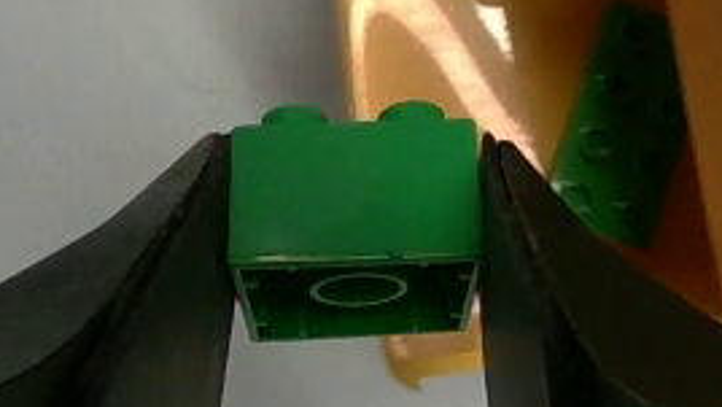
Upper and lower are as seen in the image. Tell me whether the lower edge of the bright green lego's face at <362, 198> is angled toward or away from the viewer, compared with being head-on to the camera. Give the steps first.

Normal (right, down, forward): [-0.04, -0.34, -0.94]
Result: Toward

